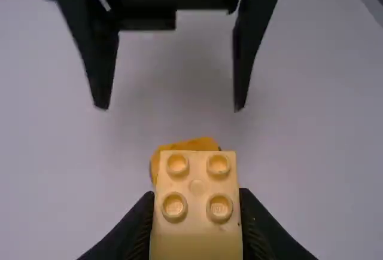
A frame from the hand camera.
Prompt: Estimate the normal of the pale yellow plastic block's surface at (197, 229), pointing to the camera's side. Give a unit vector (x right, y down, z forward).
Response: [-0.04, -0.46, -0.89]

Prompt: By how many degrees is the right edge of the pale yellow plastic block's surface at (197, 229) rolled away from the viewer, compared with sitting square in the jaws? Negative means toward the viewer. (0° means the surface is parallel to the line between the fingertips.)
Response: -1

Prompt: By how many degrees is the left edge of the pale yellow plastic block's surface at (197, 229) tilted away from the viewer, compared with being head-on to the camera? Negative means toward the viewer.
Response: 1

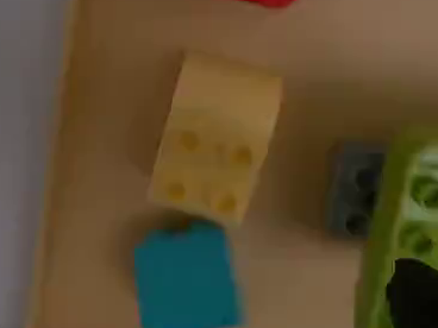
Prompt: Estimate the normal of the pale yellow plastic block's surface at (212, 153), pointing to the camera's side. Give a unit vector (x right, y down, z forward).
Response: [0.03, 0.24, -0.97]

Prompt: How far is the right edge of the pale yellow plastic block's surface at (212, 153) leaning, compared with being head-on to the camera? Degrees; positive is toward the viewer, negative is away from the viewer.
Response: -1

